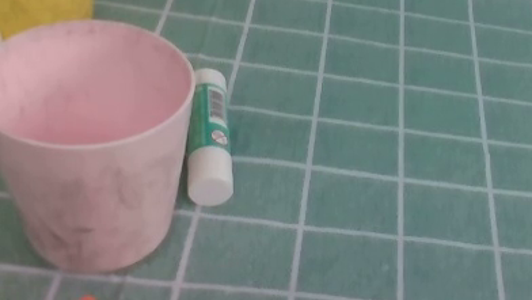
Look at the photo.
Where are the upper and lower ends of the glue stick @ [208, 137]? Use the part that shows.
[208, 70] and [209, 205]
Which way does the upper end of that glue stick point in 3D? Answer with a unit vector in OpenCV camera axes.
[-0.05, -0.70, 0.71]
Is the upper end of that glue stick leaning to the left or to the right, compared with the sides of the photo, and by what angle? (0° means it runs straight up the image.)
0 degrees.
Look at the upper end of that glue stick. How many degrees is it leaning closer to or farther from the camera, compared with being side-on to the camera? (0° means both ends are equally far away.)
Farther by 46 degrees.
